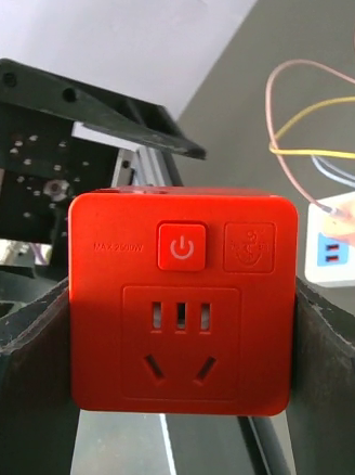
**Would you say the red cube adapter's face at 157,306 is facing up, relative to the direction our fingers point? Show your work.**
Normal (right, down, forward): (-0.04, 0.13, -0.99)
Fingers: (0.02, -0.79, 0.61)
Result: yes

